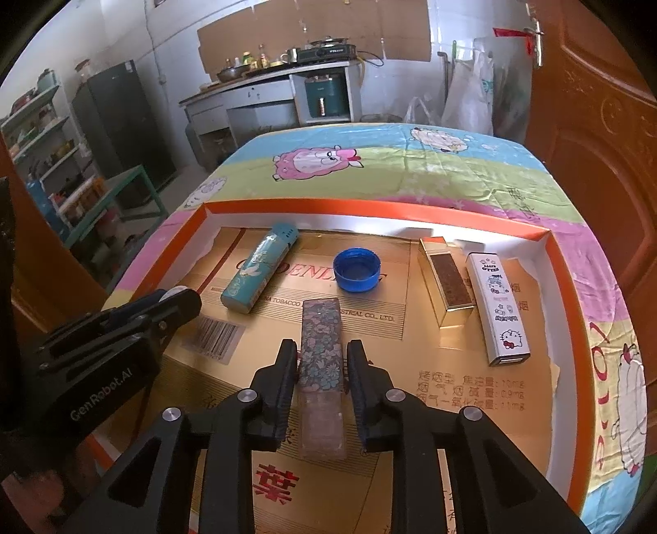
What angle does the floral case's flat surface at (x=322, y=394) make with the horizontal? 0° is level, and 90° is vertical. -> 3 degrees
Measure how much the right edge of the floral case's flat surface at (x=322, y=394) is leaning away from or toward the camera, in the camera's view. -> toward the camera by 9 degrees
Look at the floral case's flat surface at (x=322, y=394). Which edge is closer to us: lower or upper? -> the lower edge
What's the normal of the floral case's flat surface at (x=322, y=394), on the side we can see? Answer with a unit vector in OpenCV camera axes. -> (-0.14, -0.64, -0.75)
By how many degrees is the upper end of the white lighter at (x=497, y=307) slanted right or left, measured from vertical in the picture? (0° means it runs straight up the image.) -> left by 15 degrees
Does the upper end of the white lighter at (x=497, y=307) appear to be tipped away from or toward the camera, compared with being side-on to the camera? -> away from the camera
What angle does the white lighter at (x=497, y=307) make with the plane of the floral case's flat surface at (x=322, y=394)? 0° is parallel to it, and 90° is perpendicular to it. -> 2 degrees
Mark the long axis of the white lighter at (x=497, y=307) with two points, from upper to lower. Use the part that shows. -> (x=479, y=249) and (x=509, y=366)
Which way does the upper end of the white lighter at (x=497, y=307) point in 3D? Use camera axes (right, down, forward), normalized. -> (0.12, -0.74, 0.66)
